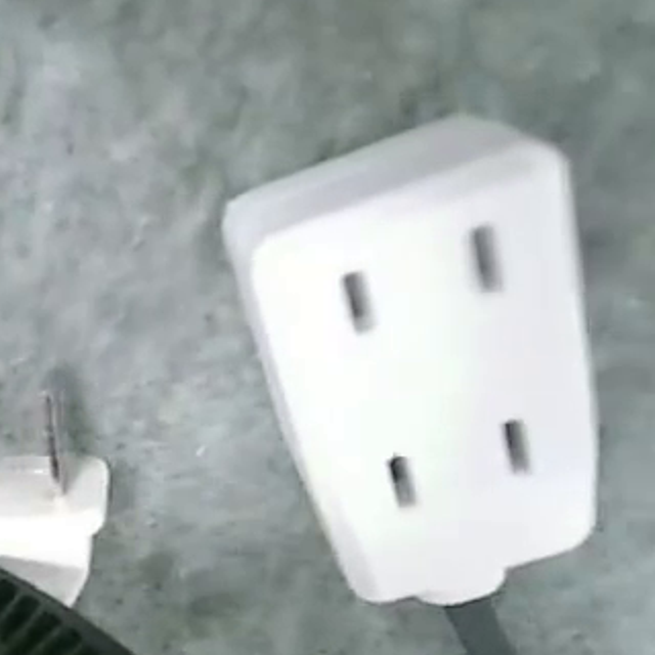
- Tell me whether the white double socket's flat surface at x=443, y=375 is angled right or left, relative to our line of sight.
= Right
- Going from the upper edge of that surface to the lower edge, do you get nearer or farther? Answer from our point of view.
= Farther
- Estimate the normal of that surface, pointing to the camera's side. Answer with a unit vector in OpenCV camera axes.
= (0.23, 0.35, -0.91)
